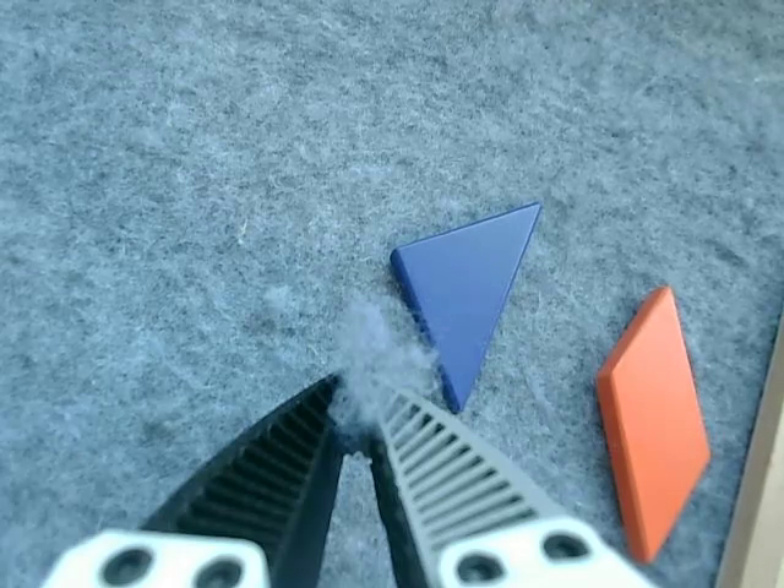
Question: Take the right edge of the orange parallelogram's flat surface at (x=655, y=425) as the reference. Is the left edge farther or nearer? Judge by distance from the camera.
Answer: Nearer

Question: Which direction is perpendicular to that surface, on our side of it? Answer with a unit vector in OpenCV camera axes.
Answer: x=0.17, y=-0.22, z=-0.96

